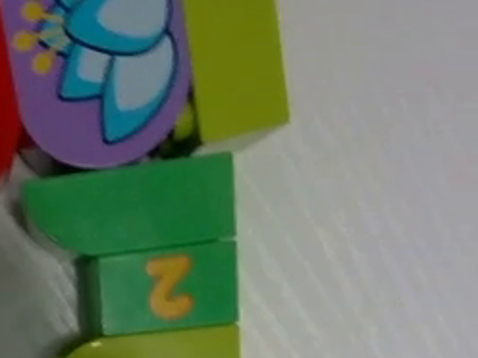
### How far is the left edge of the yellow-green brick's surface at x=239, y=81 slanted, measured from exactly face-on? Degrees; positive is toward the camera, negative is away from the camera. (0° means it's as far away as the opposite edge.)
21

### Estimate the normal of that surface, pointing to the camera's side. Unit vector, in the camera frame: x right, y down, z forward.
x=0.37, y=-0.06, z=-0.93

